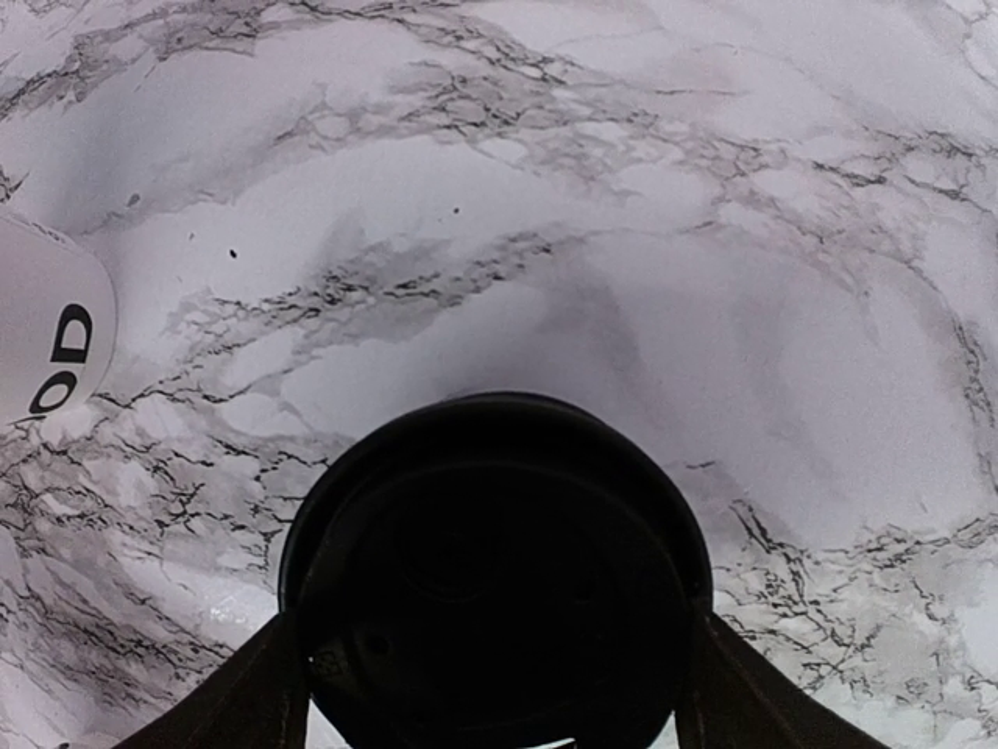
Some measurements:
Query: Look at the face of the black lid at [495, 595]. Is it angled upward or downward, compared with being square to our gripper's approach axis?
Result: up
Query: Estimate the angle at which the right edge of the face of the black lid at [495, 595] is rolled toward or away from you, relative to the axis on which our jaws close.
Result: 4 degrees toward
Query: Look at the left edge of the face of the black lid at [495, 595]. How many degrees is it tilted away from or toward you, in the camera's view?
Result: 4 degrees away
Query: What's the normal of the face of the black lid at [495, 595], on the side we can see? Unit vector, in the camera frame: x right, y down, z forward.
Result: (-0.05, -0.04, -1.00)
